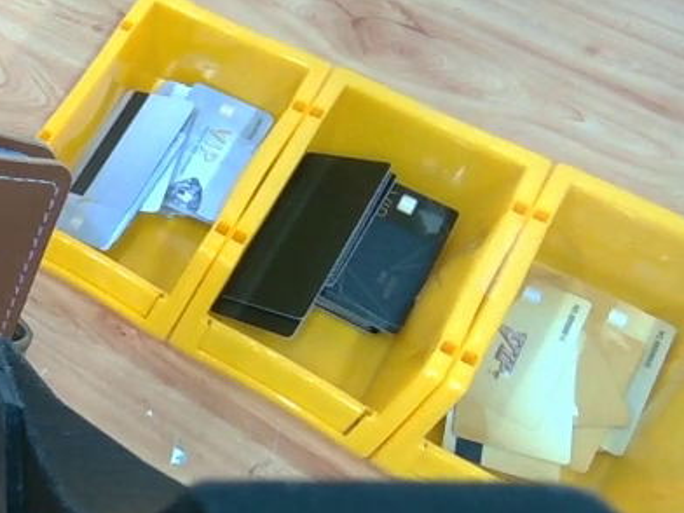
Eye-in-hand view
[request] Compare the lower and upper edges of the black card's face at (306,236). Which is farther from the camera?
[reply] Upper
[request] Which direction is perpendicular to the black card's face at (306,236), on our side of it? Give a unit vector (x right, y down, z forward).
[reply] (-0.03, -0.53, -0.85)
